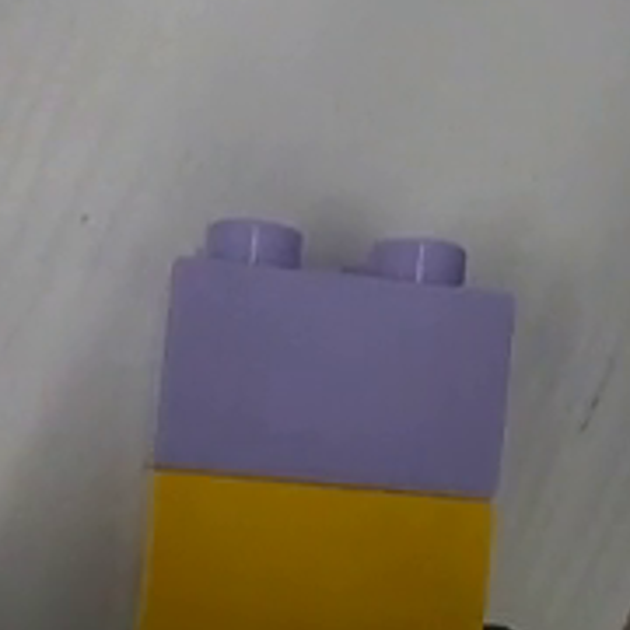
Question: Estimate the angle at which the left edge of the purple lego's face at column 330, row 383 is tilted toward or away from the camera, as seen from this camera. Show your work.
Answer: Normal (right, down, forward): [0.11, -0.11, -0.99]
Result: 7 degrees toward

